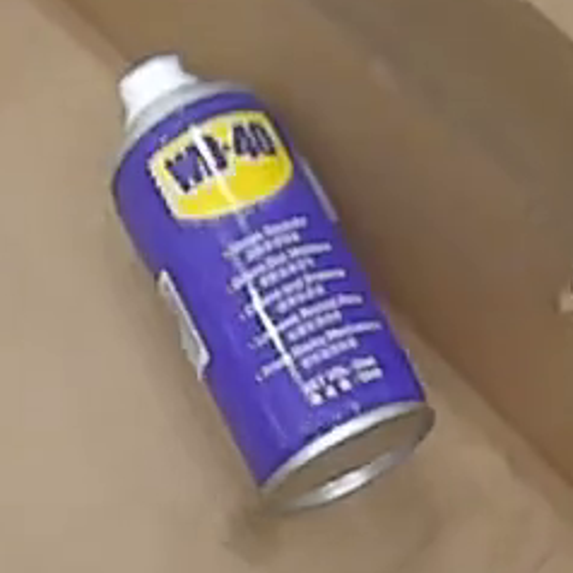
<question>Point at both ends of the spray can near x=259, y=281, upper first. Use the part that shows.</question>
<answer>x=151, y=57 and x=358, y=488</answer>
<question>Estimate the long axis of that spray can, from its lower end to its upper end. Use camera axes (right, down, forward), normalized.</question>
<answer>x=-0.43, y=-0.82, z=0.38</answer>
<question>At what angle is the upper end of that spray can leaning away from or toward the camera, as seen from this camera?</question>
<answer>24° away.</answer>
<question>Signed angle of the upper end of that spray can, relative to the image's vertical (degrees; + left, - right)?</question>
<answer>26</answer>
